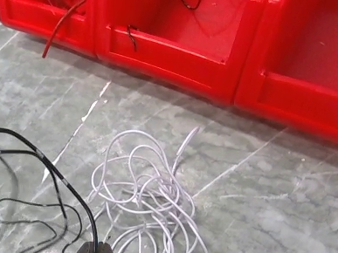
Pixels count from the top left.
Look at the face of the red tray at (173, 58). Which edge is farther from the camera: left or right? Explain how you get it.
Normal (right, down, forward): [-0.49, 0.39, -0.78]
Result: The left edge.
